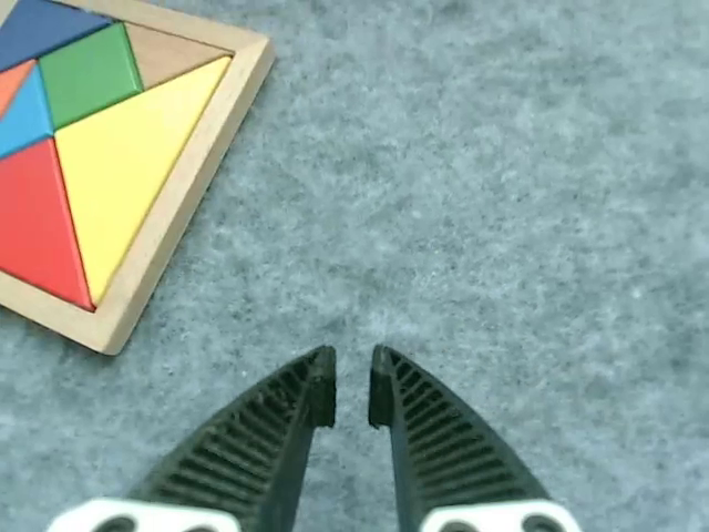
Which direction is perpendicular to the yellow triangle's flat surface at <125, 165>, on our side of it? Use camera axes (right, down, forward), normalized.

[-0.13, -0.28, -0.95]

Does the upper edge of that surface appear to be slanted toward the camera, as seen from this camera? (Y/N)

N

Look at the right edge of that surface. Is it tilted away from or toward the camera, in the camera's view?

Toward

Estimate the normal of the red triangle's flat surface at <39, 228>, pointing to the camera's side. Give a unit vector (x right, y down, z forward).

[-0.16, -0.28, -0.95]

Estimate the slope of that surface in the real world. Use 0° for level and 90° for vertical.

1 degree

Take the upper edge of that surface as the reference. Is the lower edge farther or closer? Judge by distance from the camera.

Closer

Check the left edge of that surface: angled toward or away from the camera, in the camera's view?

Away

